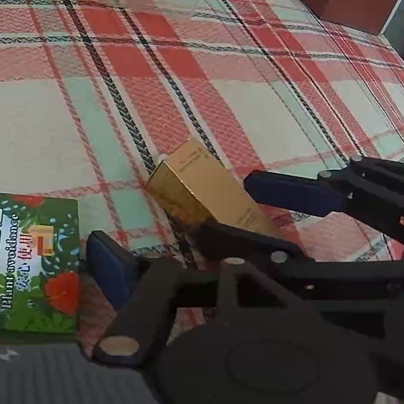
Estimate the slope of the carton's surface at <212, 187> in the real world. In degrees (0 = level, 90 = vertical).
2 degrees
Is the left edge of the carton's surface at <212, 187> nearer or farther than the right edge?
nearer
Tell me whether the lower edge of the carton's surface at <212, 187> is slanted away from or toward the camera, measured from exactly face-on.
toward the camera
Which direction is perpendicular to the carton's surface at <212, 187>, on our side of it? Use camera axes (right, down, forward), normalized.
x=0.47, y=-0.48, z=-0.74
